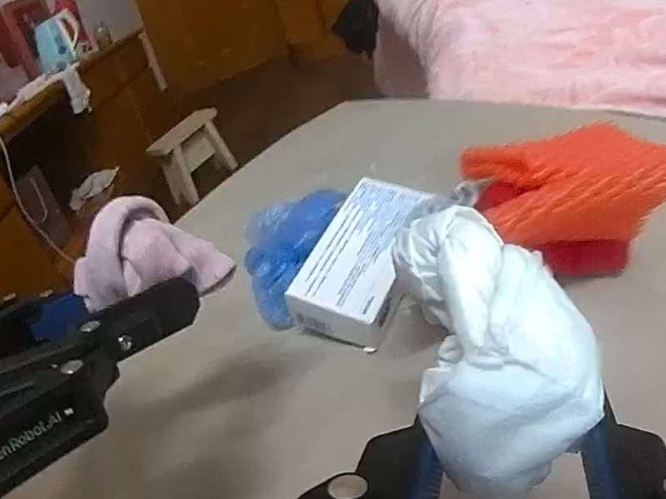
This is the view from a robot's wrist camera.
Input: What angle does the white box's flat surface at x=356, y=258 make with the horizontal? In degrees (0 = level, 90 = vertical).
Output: 17 deg
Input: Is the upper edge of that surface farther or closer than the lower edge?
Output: Farther
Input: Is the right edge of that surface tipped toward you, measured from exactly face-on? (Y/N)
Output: Y
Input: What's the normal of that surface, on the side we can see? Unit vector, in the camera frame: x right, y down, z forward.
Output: [-0.19, -0.65, -0.73]
